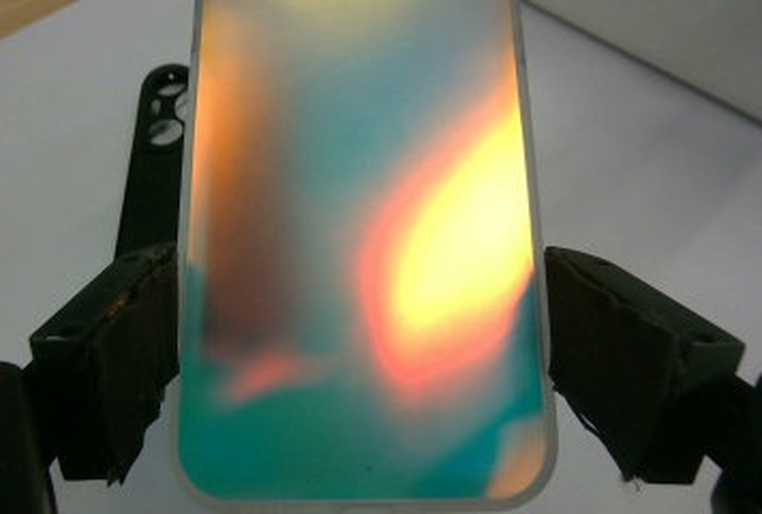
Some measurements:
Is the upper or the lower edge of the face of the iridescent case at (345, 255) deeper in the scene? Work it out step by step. Normal (right, down, forward): x=0.11, y=-0.20, z=-0.97
Result: the upper edge
